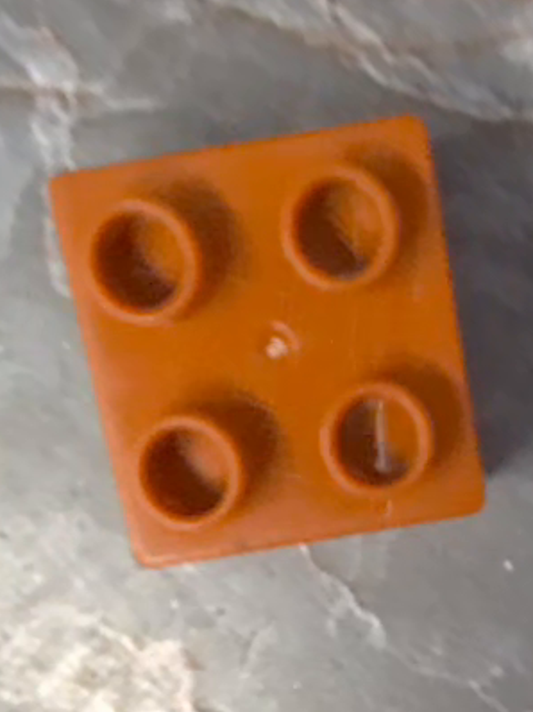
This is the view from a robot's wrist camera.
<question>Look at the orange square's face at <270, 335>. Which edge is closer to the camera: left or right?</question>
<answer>right</answer>
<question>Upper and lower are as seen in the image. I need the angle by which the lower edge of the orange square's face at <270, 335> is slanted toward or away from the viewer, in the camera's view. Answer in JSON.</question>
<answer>{"direction": "away", "degrees": 1}</answer>
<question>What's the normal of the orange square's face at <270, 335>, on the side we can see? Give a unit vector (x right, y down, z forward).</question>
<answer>x=-0.17, y=0.04, z=-0.99</answer>
